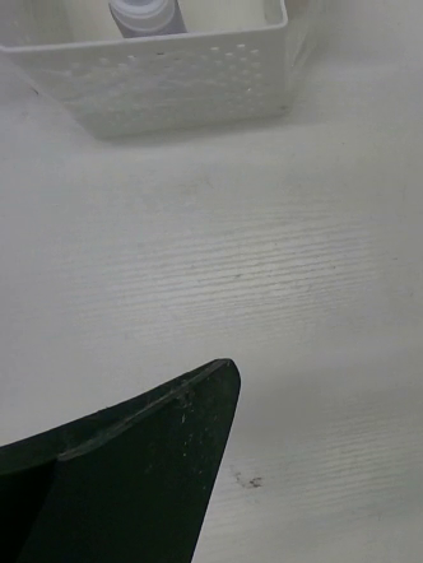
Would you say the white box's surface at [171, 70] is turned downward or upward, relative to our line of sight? Downward
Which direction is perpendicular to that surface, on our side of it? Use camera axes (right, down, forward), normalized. (0.20, 0.97, -0.12)
